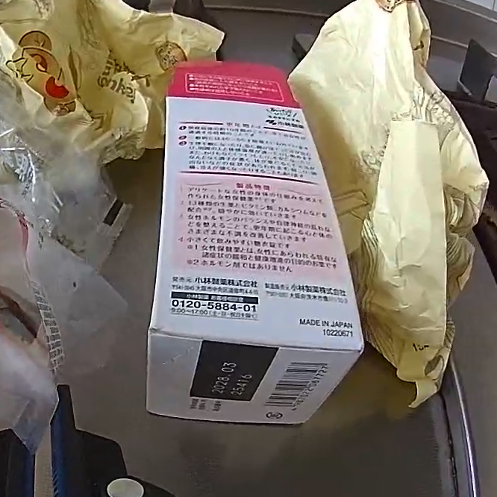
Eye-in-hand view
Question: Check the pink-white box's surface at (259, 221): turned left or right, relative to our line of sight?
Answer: Right

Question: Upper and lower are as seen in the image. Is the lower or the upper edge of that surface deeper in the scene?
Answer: Upper

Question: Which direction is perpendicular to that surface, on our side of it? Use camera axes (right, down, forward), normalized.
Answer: [0.17, -0.65, -0.74]

